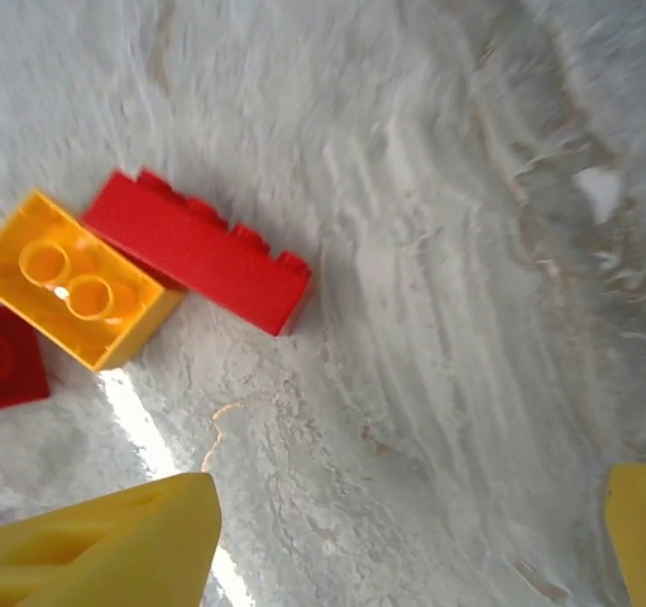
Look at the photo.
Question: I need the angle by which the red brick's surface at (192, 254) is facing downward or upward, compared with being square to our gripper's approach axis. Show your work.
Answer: Normal (right, down, forward): x=-0.04, y=-0.07, z=-1.00
Fingers: x=0.15, y=-0.43, z=0.89
Result: 29 degrees up

